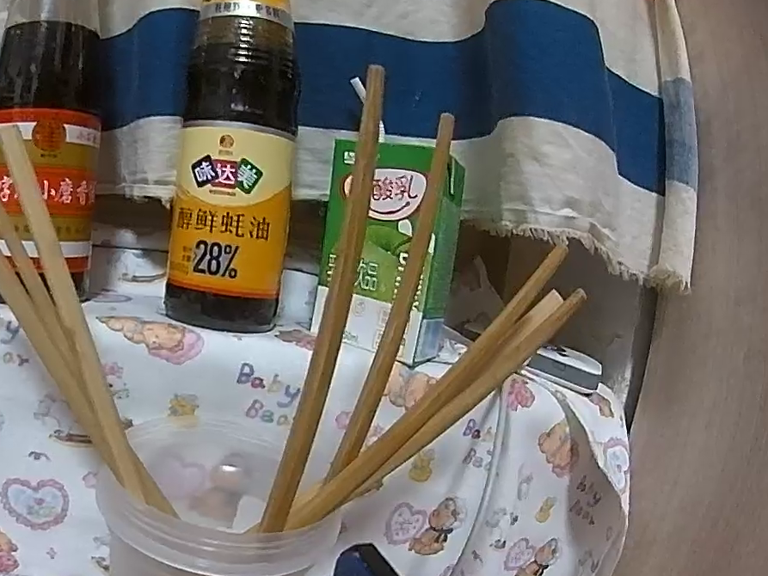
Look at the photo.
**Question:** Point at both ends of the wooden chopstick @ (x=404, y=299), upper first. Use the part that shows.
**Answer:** (x=449, y=114) and (x=336, y=480)

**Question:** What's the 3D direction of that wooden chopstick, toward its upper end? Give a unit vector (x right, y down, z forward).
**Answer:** [0.31, -0.94, -0.13]

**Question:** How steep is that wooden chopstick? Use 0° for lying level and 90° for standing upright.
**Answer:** 80 deg

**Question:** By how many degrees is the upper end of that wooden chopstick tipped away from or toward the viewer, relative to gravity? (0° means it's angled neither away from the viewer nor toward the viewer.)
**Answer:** toward the viewer by 6 deg

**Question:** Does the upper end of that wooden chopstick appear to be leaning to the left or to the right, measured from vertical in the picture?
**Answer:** to the right

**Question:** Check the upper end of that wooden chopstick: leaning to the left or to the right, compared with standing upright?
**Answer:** to the right

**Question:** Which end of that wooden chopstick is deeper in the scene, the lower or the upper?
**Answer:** the lower end

